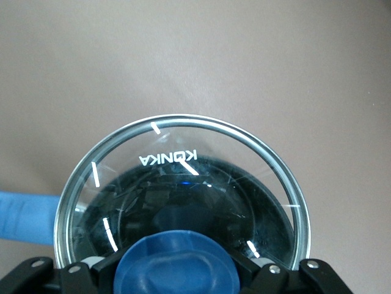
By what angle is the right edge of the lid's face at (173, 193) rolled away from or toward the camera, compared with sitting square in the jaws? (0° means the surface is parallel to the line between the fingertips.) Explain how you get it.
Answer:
Normal (right, down, forward): x=0.00, y=-0.12, z=-0.99
Line between the fingertips: x=1.00, y=-0.02, z=-0.01
Result: away by 1°
